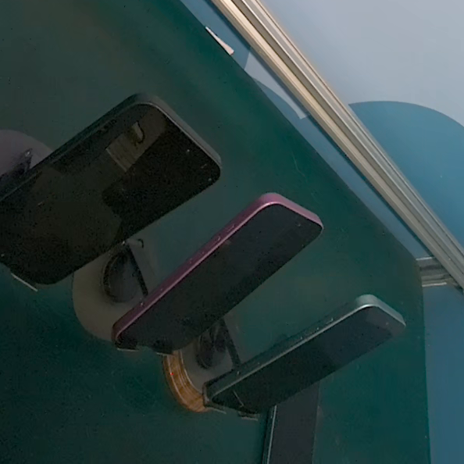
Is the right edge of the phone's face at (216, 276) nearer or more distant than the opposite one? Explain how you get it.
Normal (right, down, forward): (0.33, 0.79, -0.52)
Result: More distant.

